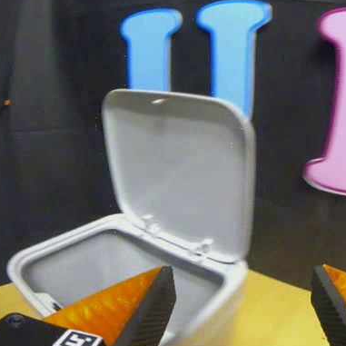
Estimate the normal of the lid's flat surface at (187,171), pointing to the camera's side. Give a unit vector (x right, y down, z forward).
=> (-0.64, 0.37, -0.67)
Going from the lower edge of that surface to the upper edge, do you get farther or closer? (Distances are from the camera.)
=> Closer.
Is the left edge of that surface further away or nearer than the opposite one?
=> Further away.
